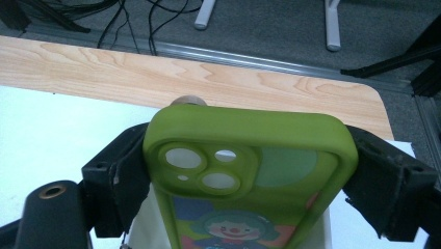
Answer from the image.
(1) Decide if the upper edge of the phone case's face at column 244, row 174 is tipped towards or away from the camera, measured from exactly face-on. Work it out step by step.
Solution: Normal (right, down, forward): (-0.05, 0.62, -0.78)
Result: towards the camera
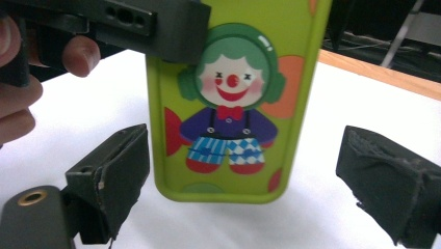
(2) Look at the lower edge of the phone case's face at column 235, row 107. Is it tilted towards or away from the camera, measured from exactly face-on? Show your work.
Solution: Normal (right, down, forward): (0.02, 0.42, -0.91)
Result: away from the camera
